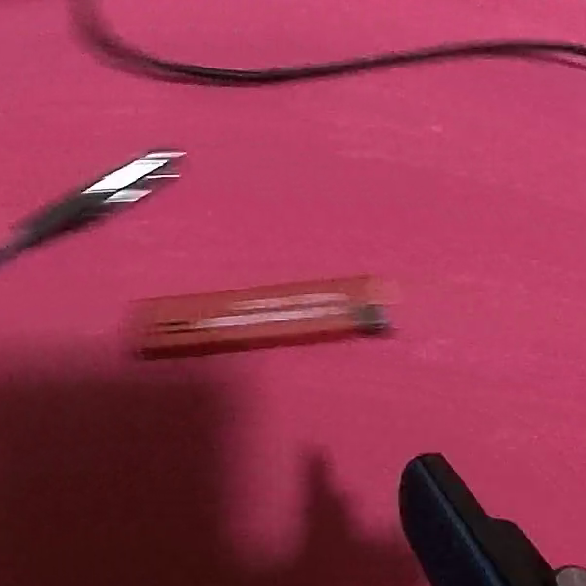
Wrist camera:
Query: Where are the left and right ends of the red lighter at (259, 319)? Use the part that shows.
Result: (127, 332) and (390, 304)
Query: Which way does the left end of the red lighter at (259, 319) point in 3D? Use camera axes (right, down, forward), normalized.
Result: x=-0.99, y=0.11, z=-0.07
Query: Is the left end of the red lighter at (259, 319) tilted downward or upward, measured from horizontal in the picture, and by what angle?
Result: 6° down
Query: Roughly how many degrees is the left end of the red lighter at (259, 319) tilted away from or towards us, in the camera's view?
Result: 0°
